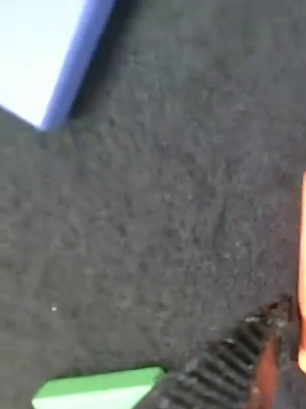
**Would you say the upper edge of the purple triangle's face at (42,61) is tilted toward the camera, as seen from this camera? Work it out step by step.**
Normal (right, down, forward): x=-0.34, y=0.37, z=-0.87
Result: Yes

